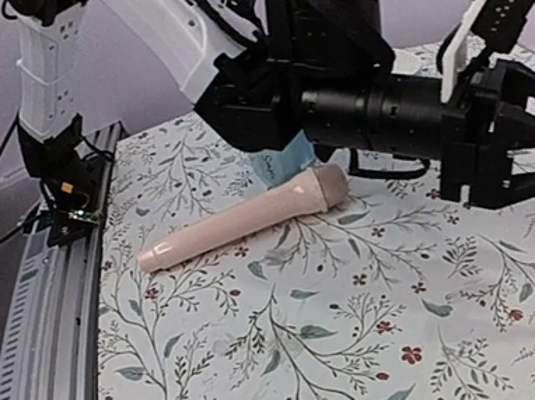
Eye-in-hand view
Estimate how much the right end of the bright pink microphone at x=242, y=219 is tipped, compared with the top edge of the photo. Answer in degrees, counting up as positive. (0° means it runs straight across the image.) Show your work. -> Ends: right x=345, y=177; left x=140, y=265
Result: 23
